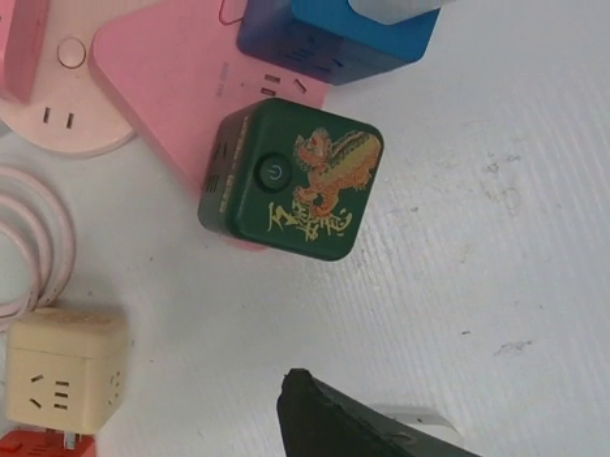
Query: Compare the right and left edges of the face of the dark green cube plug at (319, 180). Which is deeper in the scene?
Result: The right edge.
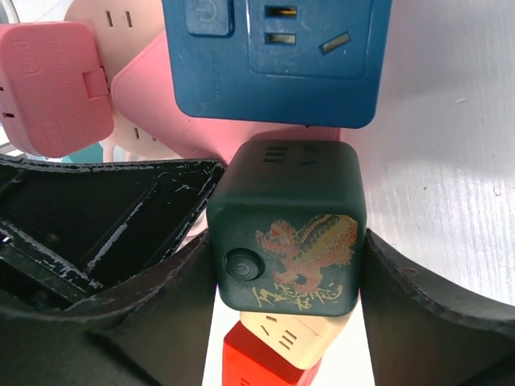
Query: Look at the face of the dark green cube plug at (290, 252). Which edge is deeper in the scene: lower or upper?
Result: The lower edge.
